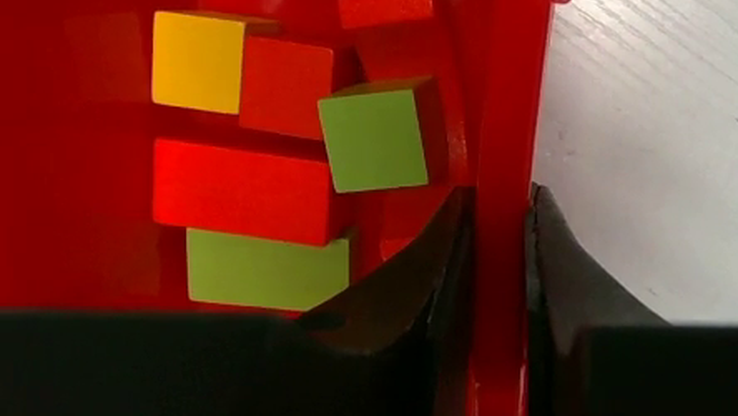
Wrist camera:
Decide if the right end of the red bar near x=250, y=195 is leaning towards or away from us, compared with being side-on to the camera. Towards us.
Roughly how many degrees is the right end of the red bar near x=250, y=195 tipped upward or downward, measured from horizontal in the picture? 8 degrees downward.
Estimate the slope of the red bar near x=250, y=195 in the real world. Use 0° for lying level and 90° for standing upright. 7 degrees.
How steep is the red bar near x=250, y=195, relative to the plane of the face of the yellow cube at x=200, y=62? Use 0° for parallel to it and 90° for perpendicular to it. 4 degrees.
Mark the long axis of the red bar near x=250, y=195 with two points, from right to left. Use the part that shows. x=343, y=209 and x=146, y=180
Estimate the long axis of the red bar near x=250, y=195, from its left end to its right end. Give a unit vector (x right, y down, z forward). (0.95, 0.15, -0.26)
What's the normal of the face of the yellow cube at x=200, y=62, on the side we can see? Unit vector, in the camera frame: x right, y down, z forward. (-0.24, 0.31, -0.92)
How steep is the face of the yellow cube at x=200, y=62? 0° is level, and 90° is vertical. 4 degrees.
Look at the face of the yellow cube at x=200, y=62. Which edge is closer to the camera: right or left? The right edge.
